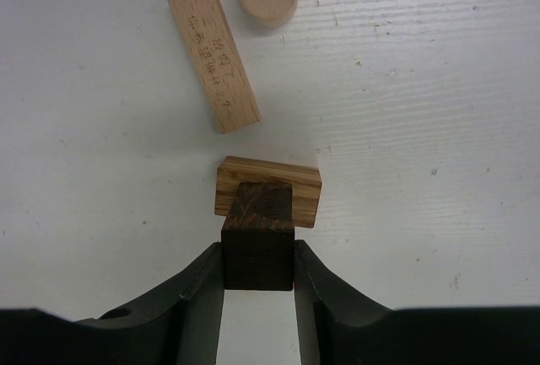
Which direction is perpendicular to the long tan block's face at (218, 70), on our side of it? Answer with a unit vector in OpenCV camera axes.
(-0.07, 0.31, -0.95)
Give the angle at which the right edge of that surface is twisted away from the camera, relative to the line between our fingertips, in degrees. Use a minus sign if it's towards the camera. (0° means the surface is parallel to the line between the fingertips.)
-4
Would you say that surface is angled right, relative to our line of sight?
no
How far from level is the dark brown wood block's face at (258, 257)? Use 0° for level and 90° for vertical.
6°
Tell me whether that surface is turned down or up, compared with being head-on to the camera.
down
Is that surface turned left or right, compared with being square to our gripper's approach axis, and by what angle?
right by 2°
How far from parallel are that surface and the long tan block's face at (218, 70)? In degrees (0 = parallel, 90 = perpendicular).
6°
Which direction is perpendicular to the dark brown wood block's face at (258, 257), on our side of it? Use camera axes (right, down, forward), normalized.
(0.02, 0.26, -0.97)
